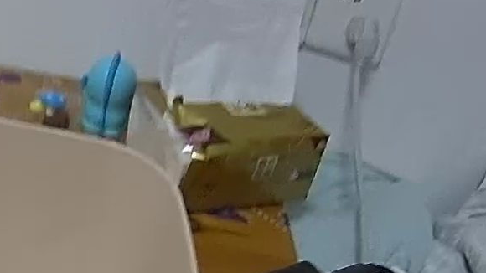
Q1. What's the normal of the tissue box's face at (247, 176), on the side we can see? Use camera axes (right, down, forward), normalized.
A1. x=0.50, y=0.56, z=-0.66

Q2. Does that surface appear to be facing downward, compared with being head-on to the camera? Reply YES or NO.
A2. YES

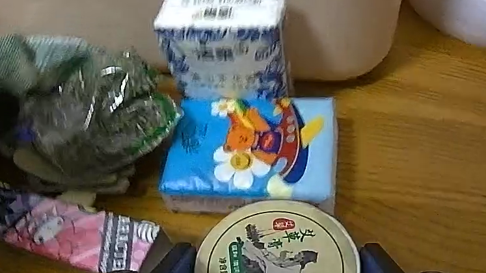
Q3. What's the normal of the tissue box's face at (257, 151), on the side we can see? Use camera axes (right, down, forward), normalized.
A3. x=-0.14, y=-0.60, z=-0.79

